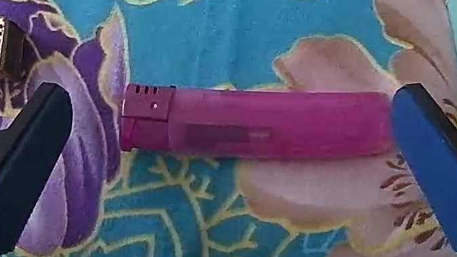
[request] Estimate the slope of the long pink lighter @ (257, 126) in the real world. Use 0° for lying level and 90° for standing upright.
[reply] 3 degrees
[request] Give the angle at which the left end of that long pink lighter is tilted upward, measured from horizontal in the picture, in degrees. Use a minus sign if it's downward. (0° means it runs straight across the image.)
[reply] 2
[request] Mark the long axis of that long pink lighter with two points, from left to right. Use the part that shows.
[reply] (121, 115) and (394, 125)
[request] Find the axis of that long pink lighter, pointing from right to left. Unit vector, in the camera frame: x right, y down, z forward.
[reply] [-1.00, -0.05, 0.01]
